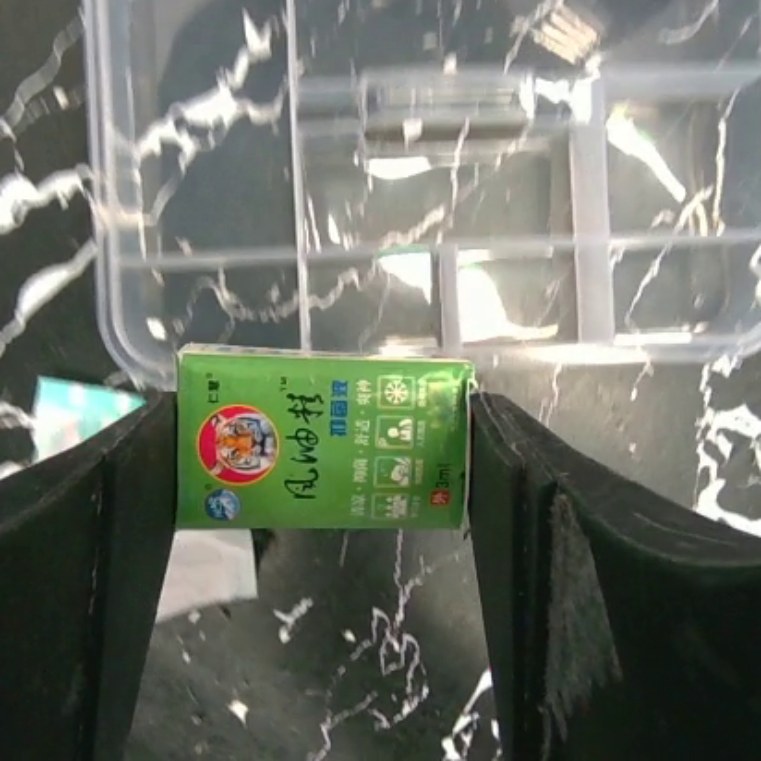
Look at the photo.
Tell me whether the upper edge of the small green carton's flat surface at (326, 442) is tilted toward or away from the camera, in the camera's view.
Toward.
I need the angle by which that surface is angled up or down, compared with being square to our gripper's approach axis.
Up by 45 degrees.
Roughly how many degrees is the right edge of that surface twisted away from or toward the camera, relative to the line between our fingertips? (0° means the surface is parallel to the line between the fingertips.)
Away by 4 degrees.
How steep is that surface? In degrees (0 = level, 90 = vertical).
5 degrees.
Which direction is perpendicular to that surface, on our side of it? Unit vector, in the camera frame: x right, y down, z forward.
[0.12, 0.17, -0.98]
